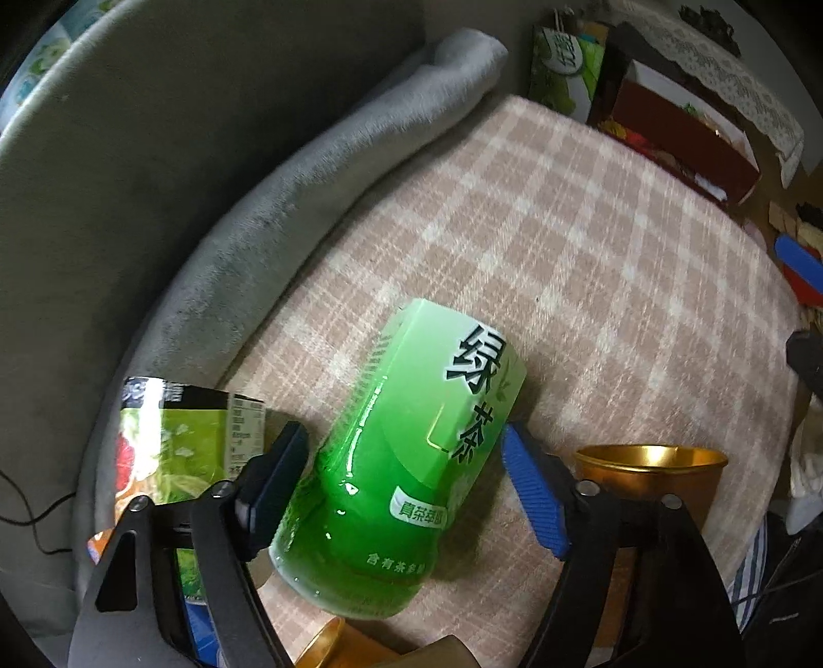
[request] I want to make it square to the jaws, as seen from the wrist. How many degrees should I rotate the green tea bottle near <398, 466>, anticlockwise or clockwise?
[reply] Turn it anticlockwise by 32°.
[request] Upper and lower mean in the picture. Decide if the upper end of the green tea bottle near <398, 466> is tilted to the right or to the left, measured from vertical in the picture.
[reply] Right.
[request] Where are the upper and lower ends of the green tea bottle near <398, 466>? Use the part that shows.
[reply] <473, 317> and <316, 606>
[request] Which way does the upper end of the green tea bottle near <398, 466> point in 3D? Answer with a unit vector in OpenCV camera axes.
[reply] (0.46, -0.84, 0.29)
